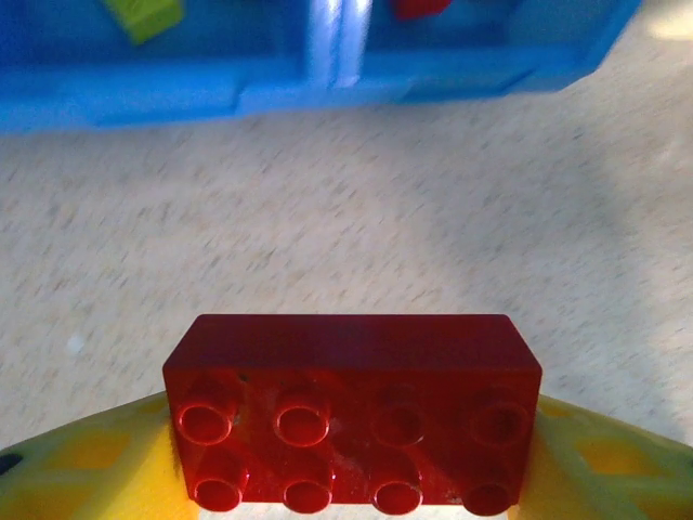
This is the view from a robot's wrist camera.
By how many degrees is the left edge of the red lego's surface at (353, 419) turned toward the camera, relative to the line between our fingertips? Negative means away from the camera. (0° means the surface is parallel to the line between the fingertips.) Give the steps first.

Normal (right, down, forward): x=-0.01, y=0.32, z=-0.95
Line between the fingertips: x=1.00, y=0.00, z=-0.02
Result: 1

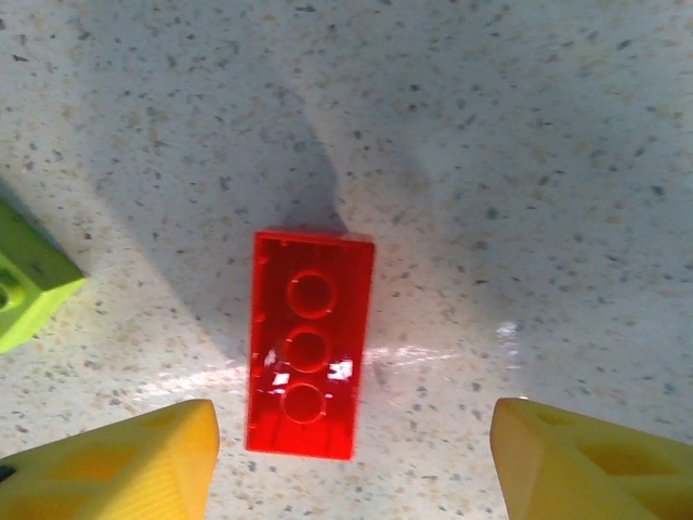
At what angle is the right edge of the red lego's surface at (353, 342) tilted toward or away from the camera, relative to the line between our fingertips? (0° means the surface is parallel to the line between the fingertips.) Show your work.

Normal (right, down, forward): x=-0.02, y=0.20, z=-0.98
Line between the fingertips: x=1.00, y=-0.01, z=-0.01
Result: 0°

